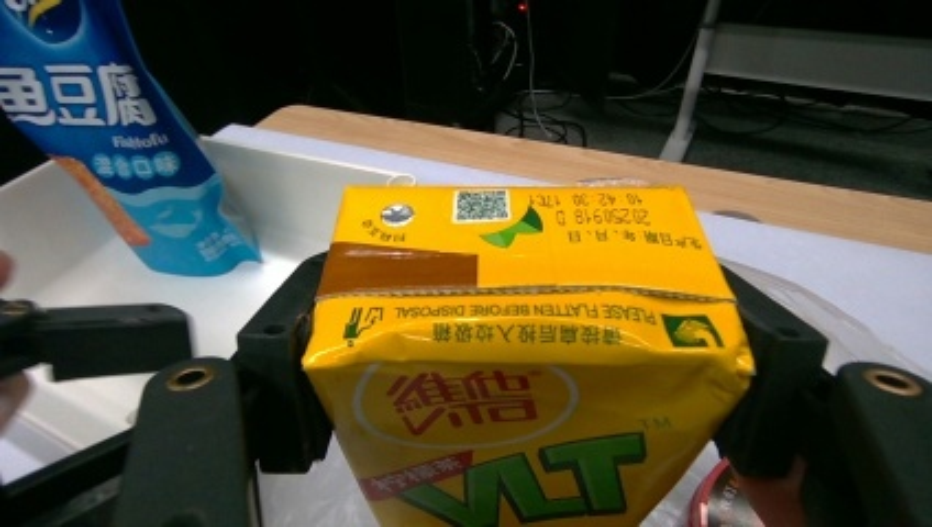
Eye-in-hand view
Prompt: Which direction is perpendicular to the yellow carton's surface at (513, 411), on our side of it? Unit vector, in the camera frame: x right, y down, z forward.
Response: (-0.03, 0.62, -0.79)

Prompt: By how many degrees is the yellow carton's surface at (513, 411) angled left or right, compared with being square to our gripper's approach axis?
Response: 2° left.

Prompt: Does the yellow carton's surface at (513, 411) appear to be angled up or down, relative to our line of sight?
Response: Down.

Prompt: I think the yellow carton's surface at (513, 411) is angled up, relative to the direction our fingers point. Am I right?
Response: No.

